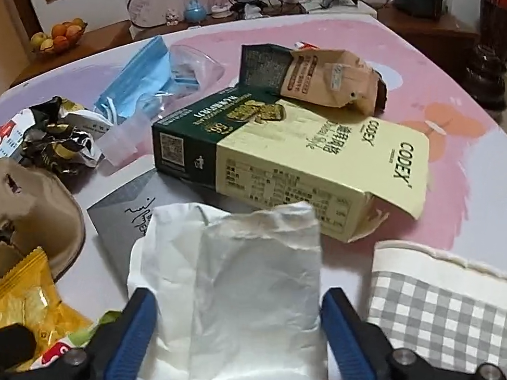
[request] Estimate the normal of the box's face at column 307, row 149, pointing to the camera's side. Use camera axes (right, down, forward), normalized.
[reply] x=0.06, y=-0.79, z=-0.61
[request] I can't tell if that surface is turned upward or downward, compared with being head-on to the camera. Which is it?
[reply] Up.
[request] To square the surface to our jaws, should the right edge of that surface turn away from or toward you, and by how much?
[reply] Turn it 1 degree toward me.
